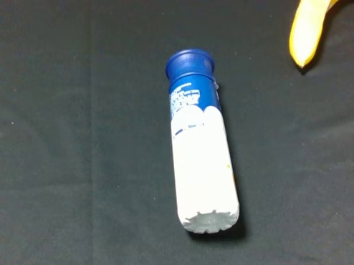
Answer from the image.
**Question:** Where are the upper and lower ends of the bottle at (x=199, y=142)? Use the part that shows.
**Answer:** (x=187, y=49) and (x=212, y=233)

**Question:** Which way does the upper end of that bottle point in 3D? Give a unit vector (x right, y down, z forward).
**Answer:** [-0.09, -0.83, 0.55]

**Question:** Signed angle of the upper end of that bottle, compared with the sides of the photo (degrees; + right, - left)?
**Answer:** -8

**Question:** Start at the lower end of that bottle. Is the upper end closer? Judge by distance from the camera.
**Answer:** no

